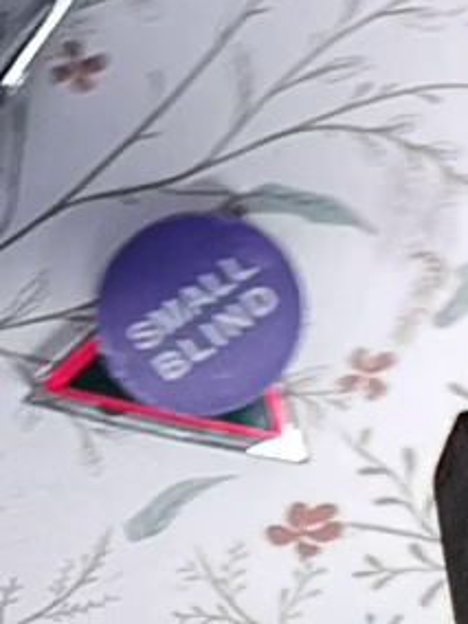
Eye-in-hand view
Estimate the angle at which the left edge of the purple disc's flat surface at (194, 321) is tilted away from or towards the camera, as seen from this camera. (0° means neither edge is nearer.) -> 5 degrees towards.
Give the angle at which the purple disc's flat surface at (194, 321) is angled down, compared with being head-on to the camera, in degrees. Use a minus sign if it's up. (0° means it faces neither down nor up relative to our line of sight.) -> 14
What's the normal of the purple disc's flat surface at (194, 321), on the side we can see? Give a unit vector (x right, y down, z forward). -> [0.14, 0.24, -0.96]
